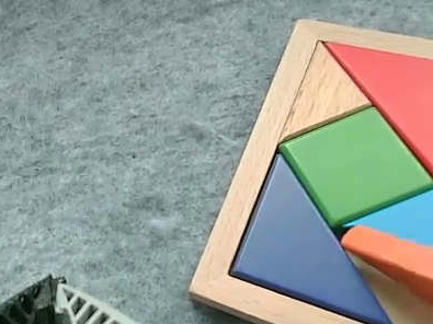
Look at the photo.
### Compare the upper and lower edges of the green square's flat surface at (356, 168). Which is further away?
upper

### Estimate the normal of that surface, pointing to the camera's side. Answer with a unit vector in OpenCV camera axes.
[-0.01, -0.51, -0.86]

